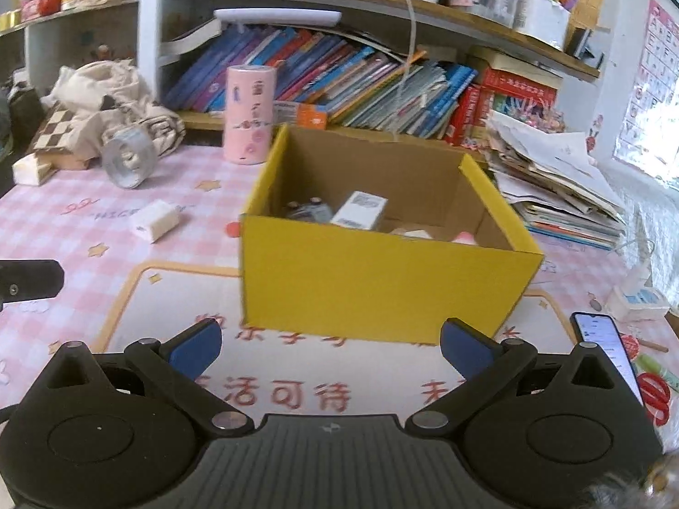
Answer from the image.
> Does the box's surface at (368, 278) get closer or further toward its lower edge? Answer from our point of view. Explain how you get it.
Normal (right, down, forward): (-0.01, 0.63, -0.77)
Result: Further.
